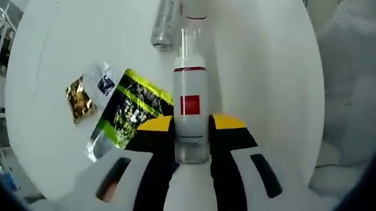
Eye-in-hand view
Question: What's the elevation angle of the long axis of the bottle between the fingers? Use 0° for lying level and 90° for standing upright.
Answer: 5 degrees

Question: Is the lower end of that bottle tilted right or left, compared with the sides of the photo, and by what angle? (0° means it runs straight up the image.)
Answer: 2 degrees right

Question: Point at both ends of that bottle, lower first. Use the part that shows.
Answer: column 192, row 163 and column 188, row 28

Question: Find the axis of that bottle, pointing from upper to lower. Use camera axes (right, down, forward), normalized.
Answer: [0.02, 1.00, -0.06]

